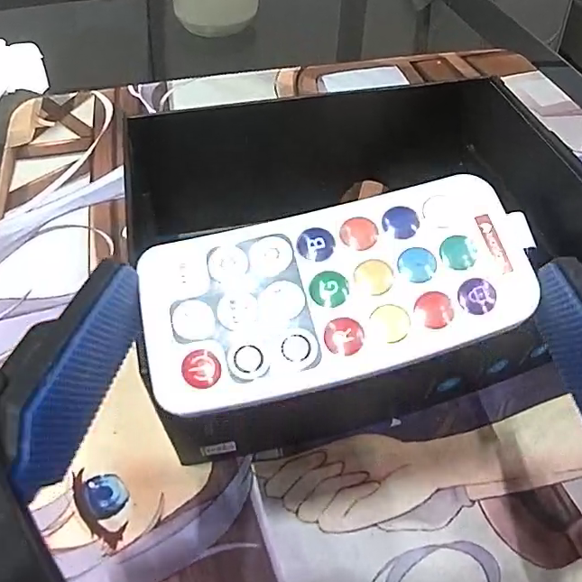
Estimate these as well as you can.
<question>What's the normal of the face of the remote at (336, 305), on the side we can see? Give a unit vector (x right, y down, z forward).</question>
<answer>[-0.07, -0.34, -0.94]</answer>
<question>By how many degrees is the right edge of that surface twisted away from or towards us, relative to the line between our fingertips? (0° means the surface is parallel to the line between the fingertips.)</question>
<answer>0°.</answer>
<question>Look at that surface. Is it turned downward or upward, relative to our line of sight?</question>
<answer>Upward.</answer>
